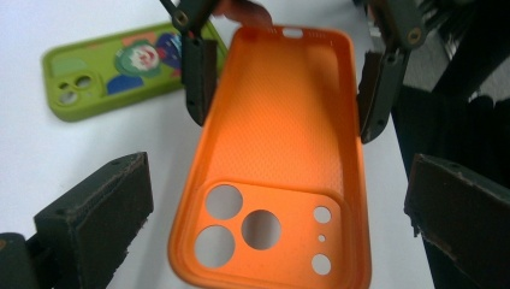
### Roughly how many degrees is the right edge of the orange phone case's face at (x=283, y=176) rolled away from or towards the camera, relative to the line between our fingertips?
1 deg towards the camera

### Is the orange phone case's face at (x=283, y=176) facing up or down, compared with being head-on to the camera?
up

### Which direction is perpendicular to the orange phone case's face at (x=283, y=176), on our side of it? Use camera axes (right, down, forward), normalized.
(-0.01, -0.54, -0.84)

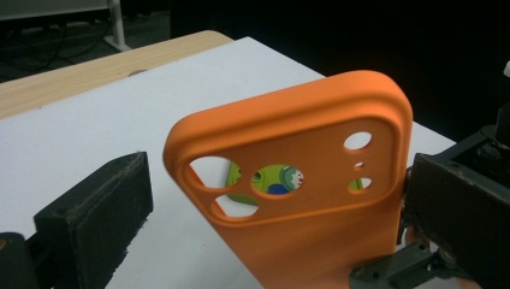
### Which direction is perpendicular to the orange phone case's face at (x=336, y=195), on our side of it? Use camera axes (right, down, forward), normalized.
(0.03, 0.64, -0.77)

